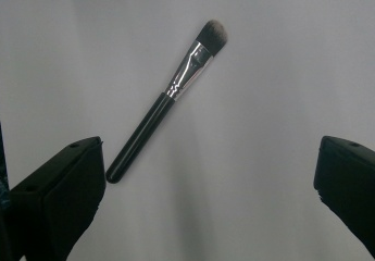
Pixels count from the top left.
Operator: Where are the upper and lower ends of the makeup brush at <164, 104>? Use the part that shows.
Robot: <222, 24> and <108, 181>
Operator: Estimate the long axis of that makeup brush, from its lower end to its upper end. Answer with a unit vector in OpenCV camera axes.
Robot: (0.57, -0.81, 0.09)
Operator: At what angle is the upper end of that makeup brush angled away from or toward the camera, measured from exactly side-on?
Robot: 8° away from the camera
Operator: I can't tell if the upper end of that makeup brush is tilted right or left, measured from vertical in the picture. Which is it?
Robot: right
